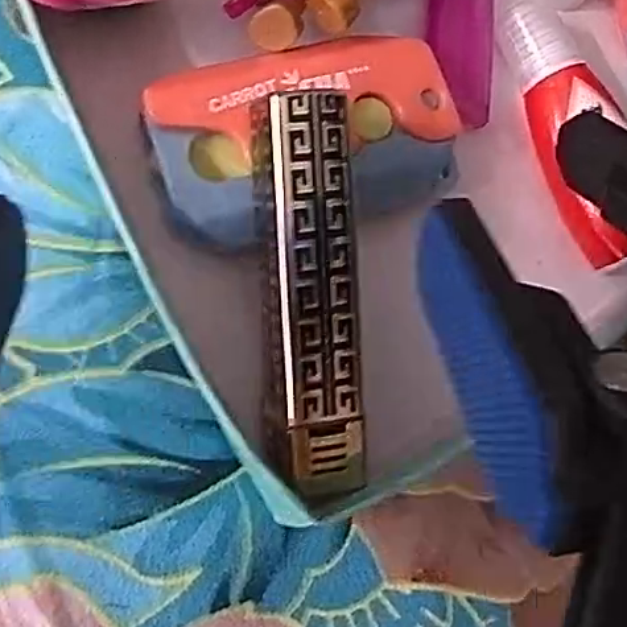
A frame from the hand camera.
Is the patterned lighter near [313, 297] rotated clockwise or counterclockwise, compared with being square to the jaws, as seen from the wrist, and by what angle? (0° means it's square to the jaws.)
counterclockwise by 1°
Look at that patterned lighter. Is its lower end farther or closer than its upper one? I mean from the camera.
farther
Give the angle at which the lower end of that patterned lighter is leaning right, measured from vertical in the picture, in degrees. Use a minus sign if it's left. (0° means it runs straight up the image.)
0
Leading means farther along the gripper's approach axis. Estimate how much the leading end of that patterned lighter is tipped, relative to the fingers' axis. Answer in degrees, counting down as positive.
-62
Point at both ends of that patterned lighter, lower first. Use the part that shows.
[312, 504] and [309, 87]
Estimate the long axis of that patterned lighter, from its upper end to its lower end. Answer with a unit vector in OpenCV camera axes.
(0.02, 0.98, 0.18)
